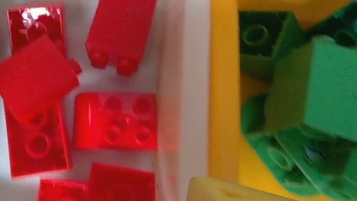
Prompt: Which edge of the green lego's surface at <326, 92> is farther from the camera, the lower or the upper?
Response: The upper edge

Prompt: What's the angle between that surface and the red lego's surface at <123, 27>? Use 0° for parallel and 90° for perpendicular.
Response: 3°

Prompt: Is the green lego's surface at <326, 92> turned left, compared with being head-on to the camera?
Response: No

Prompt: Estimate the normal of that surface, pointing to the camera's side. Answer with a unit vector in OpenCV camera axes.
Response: (0.21, -0.19, -0.96)

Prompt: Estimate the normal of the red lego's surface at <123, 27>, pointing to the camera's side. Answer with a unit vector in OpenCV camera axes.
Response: (0.18, -0.15, -0.97)

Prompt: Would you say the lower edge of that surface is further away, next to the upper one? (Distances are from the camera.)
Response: No

